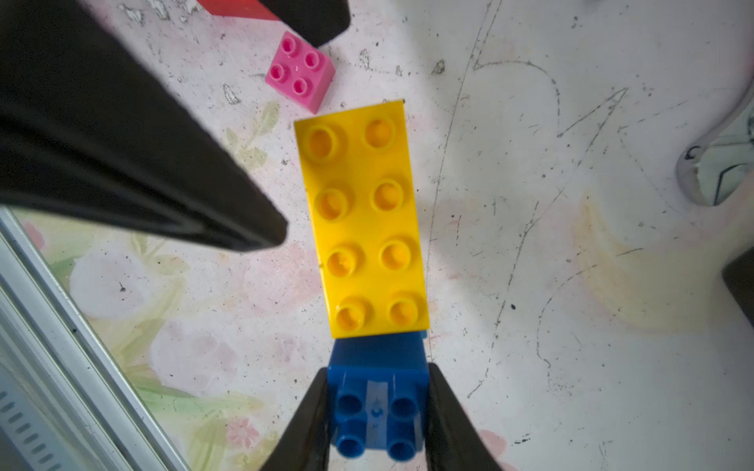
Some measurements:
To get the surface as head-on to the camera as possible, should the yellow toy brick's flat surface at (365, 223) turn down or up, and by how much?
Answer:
Turn it 8 degrees up
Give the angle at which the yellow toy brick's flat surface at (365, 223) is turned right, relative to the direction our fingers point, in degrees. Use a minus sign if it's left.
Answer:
-3
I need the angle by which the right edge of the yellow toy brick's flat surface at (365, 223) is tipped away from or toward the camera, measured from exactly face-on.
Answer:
5 degrees toward the camera
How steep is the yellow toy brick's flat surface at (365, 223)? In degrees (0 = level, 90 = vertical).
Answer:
0 degrees
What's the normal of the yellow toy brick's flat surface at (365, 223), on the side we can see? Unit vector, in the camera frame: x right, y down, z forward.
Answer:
[-0.04, 0.18, -0.98]
